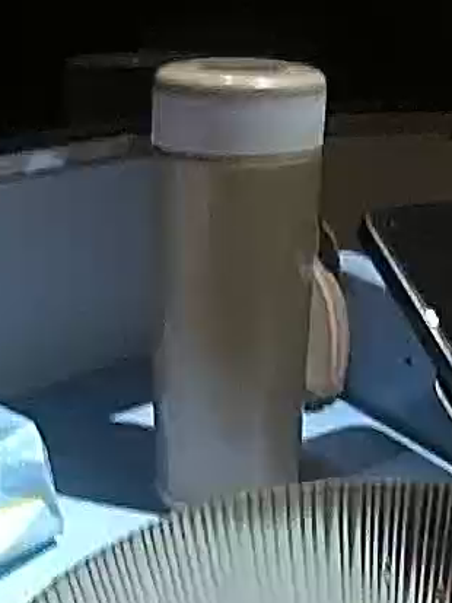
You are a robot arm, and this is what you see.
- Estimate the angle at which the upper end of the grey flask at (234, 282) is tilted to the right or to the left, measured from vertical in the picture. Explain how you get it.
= Ends: upper (245, 58); lower (229, 508)
Result: 2 degrees to the right.
